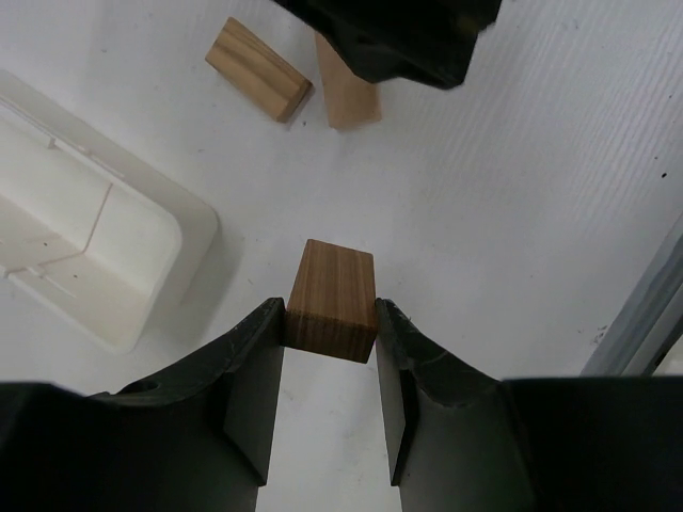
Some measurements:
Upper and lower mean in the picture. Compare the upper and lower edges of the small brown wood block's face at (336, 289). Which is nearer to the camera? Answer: lower
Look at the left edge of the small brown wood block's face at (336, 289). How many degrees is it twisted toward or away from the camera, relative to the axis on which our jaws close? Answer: toward by 12°
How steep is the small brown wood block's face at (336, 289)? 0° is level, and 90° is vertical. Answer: 78°
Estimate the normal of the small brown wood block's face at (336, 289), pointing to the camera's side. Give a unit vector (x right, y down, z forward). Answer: [0.20, -0.88, -0.43]
